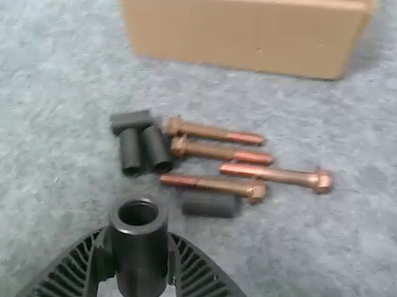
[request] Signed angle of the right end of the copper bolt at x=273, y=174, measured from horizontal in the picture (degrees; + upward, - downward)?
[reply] -9
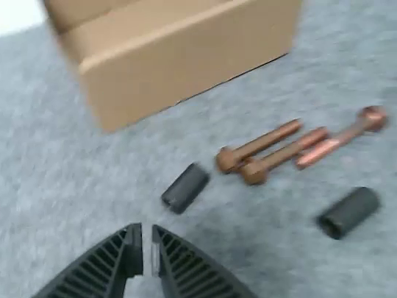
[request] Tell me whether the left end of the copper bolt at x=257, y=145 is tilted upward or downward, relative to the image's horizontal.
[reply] Down
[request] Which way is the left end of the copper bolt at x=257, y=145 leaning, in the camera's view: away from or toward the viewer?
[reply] Toward
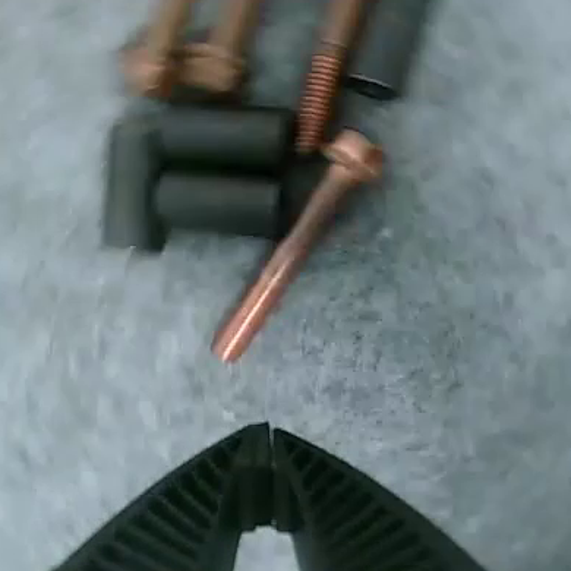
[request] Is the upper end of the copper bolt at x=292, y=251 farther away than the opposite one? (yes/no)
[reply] No
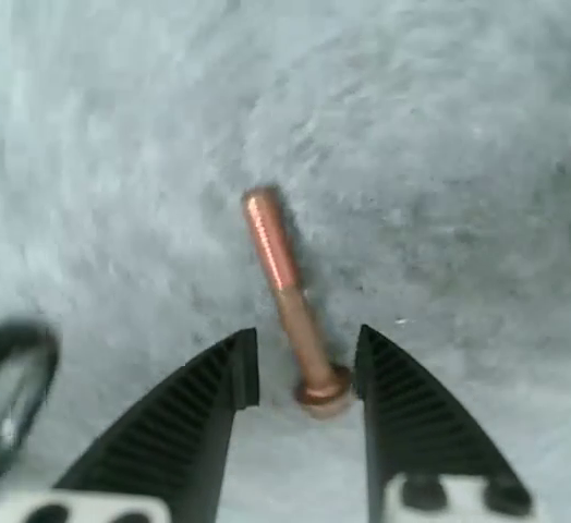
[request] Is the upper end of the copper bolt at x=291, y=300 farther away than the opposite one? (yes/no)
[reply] No
